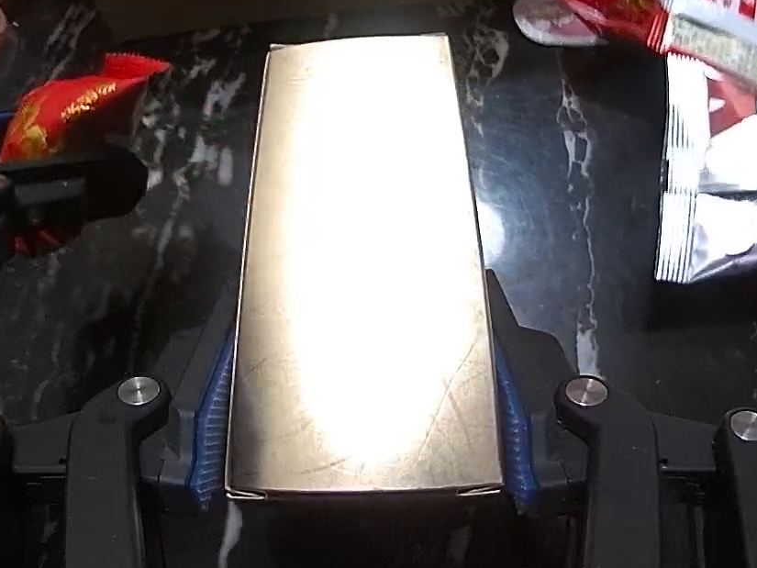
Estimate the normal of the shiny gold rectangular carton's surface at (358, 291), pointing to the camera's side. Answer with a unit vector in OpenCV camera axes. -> [-0.03, -0.40, -0.92]
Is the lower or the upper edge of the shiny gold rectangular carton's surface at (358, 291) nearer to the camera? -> the lower edge
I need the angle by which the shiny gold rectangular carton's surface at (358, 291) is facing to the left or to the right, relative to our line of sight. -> 4° to the left
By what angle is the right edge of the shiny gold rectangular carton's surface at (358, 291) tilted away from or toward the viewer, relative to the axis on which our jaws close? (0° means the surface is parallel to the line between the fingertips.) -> 3° toward the viewer
